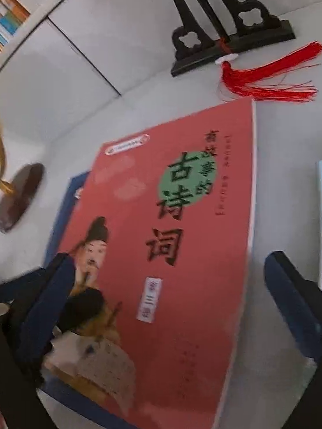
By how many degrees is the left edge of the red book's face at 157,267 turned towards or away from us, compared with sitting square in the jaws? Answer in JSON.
{"direction": "away", "degrees": 32}
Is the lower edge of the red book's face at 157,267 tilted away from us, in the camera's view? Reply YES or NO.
NO
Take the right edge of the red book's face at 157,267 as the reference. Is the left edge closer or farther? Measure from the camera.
Farther.
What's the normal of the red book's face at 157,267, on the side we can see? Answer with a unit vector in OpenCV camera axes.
[-0.54, -0.46, -0.71]
